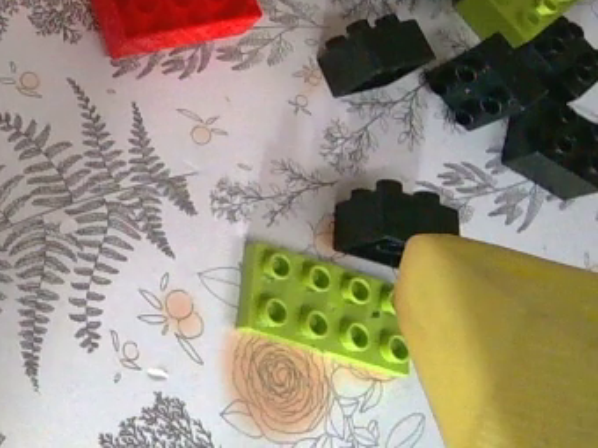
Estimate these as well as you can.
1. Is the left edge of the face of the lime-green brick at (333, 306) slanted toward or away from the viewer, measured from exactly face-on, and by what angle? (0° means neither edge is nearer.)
32 deg toward.
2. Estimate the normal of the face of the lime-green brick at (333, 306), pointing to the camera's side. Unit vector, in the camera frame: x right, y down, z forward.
[0.49, -0.20, -0.85]
